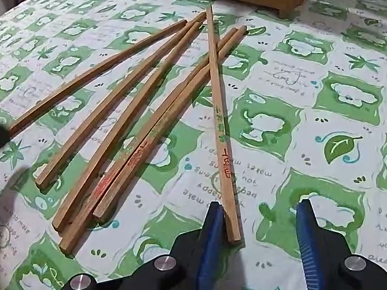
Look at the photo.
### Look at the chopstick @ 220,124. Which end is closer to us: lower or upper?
Lower.

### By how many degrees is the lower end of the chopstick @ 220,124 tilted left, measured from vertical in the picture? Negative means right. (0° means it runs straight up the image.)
-6

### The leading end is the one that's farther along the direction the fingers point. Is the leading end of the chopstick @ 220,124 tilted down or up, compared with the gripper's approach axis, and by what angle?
Up by 36°.

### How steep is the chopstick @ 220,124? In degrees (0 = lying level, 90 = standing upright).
0°.

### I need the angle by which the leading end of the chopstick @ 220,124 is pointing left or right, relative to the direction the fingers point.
Left by 12°.

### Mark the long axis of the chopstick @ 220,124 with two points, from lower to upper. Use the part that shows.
235,242 and 209,5

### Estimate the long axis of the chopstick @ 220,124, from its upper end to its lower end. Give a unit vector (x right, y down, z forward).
x=0.02, y=0.78, z=-0.63

